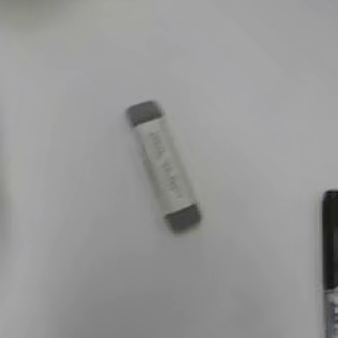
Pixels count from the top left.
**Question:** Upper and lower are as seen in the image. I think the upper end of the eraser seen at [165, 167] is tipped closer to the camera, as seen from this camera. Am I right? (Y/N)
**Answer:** N

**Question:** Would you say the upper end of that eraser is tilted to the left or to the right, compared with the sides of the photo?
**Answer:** Left.

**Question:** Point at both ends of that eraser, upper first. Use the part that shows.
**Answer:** [142, 102] and [187, 229]

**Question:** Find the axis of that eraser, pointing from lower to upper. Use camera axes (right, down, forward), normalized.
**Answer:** x=-0.33, y=-0.93, z=0.16

